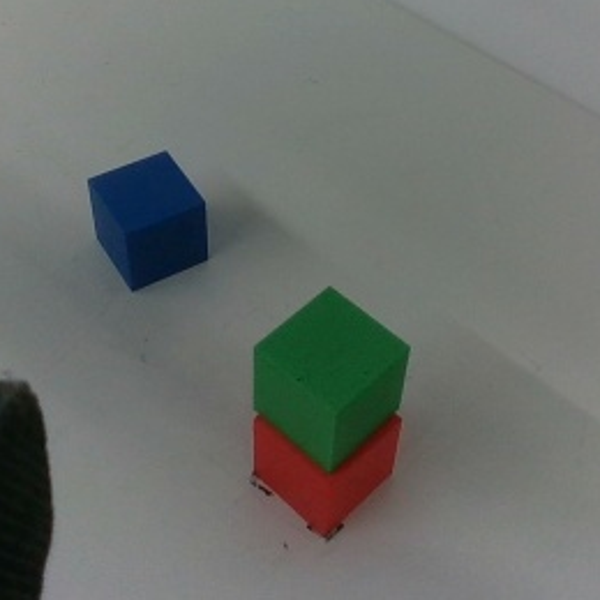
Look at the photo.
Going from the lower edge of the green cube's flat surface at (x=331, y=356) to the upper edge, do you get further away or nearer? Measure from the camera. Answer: further away
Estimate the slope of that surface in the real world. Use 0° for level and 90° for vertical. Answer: 2 degrees
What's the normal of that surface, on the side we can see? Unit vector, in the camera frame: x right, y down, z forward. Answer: [0.06, -0.62, -0.78]
